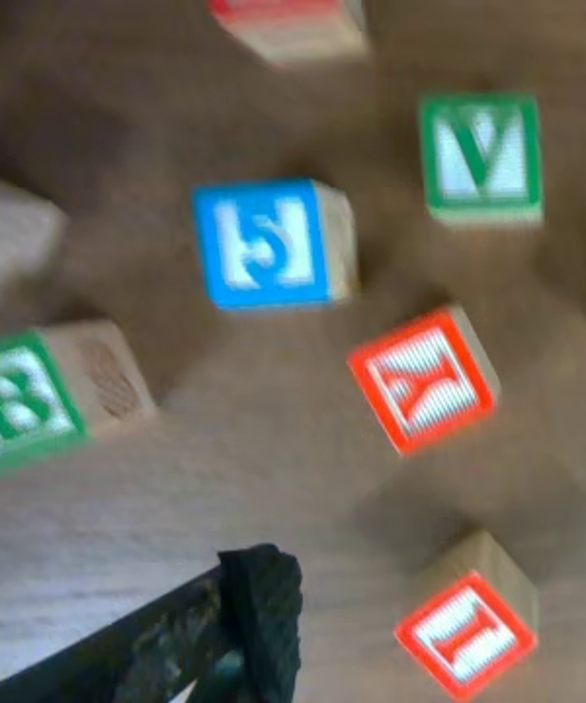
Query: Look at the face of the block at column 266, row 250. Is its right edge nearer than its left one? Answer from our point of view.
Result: yes
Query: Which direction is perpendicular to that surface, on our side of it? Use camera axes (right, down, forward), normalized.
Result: [-0.34, 0.12, -0.93]
